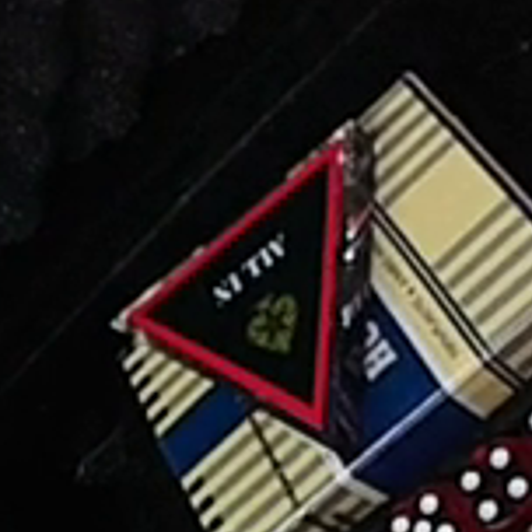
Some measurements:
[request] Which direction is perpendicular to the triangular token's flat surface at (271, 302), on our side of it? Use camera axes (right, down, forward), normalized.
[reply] x=-0.57, y=-0.38, z=-0.73
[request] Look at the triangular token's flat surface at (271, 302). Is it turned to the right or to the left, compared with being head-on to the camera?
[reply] Left.
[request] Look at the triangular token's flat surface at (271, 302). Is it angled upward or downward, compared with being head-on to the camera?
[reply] Up.
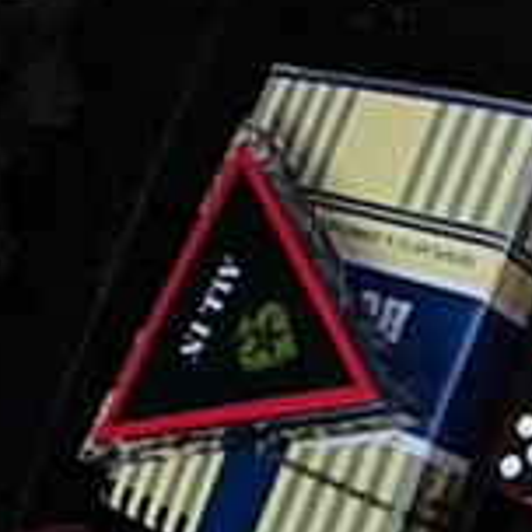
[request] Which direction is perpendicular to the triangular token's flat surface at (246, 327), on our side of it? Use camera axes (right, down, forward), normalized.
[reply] x=-0.59, y=-0.34, z=-0.73
